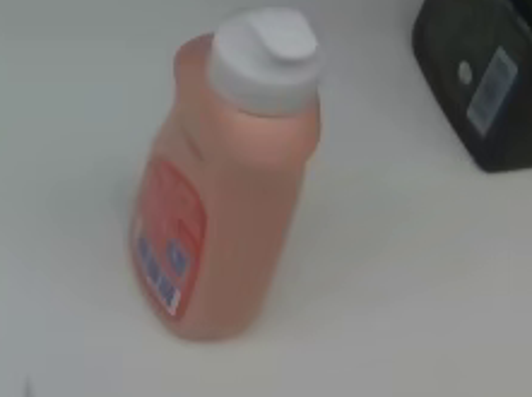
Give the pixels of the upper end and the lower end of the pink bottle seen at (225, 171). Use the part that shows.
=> (264, 4) and (187, 338)
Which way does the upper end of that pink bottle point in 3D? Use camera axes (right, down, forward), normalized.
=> [0.18, -0.70, -0.69]
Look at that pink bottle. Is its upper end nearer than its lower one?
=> yep
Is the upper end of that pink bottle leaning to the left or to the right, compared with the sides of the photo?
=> to the right
